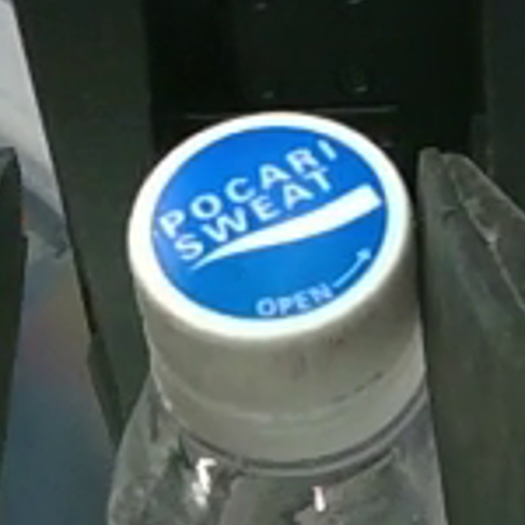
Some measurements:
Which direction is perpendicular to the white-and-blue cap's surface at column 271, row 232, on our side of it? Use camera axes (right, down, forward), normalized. [-0.18, -0.58, -0.79]
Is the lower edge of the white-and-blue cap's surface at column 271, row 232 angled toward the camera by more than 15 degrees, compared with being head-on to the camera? yes
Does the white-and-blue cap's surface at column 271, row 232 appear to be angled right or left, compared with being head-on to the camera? left
